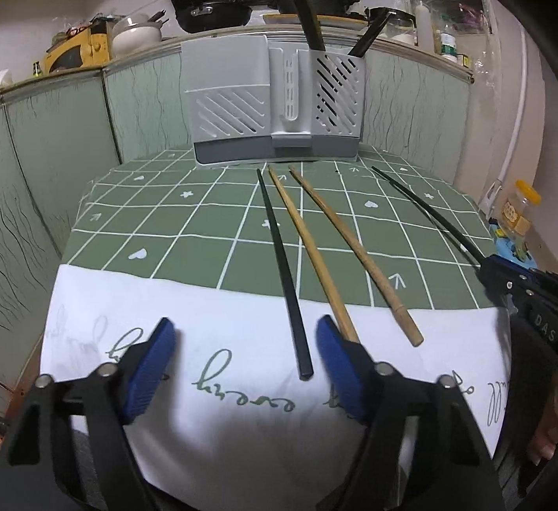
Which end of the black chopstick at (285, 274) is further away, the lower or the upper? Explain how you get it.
Ends: upper (258, 169); lower (307, 380)
Axis, lower to upper (right, down, forward): x=-0.15, y=-0.65, z=0.74
Result: Upper
